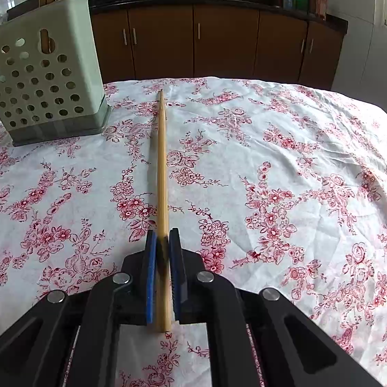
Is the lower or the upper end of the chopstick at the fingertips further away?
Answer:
The upper end.
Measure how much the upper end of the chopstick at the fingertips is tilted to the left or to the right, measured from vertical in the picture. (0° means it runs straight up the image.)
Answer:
To the left by 1 degree.
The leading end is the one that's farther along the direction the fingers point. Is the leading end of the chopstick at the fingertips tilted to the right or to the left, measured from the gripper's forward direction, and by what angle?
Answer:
To the left by 1 degree.
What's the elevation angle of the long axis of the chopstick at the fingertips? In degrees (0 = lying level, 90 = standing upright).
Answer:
1 degree.
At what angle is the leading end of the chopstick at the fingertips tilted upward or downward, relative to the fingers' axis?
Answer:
Upward by 34 degrees.
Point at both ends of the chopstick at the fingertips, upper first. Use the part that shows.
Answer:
x=161, y=89 and x=164, y=332
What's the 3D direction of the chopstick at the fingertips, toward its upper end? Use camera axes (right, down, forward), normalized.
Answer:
x=-0.10, y=-0.78, z=0.62
